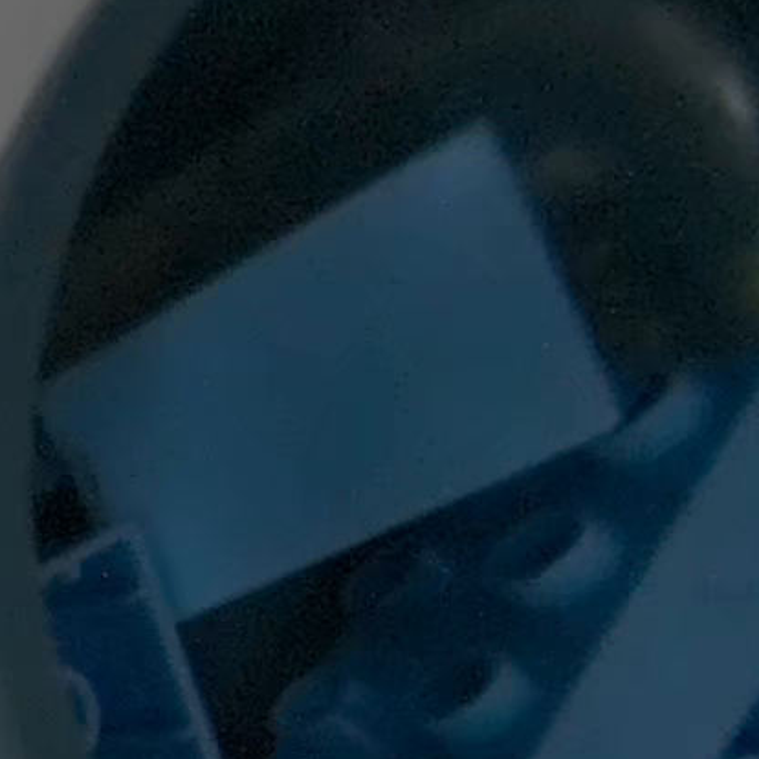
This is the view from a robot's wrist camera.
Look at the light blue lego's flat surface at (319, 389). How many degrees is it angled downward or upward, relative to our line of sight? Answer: 12° down
